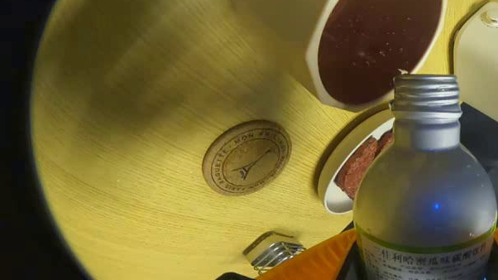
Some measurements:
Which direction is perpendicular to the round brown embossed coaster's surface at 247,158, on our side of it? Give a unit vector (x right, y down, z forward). x=0.42, y=0.53, z=-0.73
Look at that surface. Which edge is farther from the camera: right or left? right
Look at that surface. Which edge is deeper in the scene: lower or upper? lower
